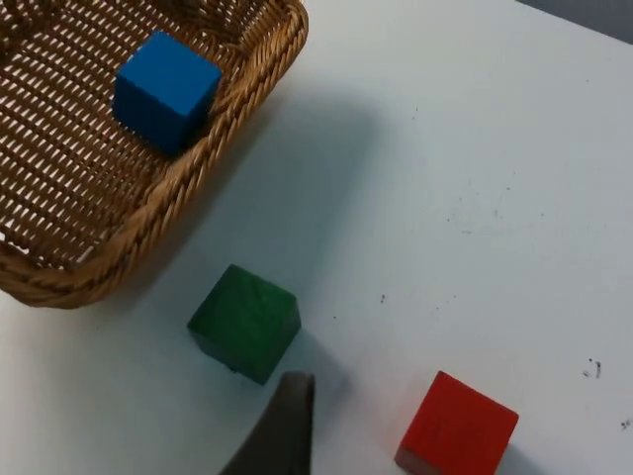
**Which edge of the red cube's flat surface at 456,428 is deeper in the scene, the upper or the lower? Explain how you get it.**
Normal (right, down, forward): x=-0.02, y=-0.50, z=-0.87
Result: Upper

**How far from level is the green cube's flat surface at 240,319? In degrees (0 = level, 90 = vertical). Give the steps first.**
Normal (right, down, forward): x=-0.03, y=-0.47, z=-0.88
Up: x=-0.02, y=-0.50, z=-0.87
Result: 2°

